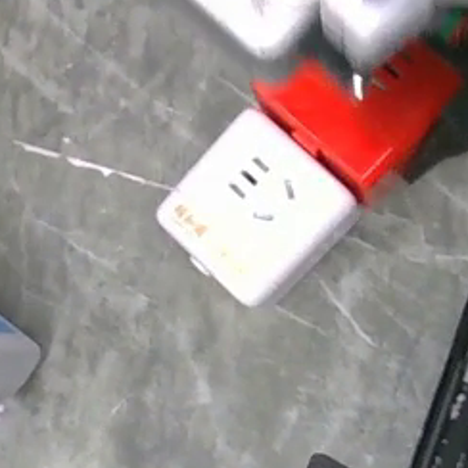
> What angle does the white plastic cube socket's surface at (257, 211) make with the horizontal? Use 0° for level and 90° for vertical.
9 deg.
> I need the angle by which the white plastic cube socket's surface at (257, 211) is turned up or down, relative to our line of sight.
9 deg up.
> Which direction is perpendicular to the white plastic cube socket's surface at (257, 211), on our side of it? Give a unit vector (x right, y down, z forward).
x=-0.13, y=-0.13, z=-0.98
